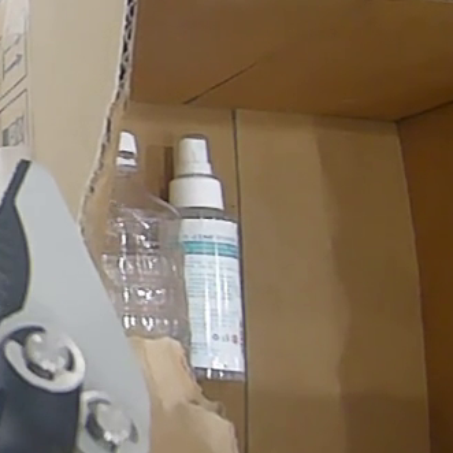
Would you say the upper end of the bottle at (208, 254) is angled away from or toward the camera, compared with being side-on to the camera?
away
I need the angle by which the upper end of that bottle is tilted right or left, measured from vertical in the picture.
9° left
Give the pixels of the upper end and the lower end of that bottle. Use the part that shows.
(189, 136) and (225, 379)
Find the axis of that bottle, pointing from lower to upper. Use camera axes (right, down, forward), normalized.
[-0.11, -0.95, 0.30]
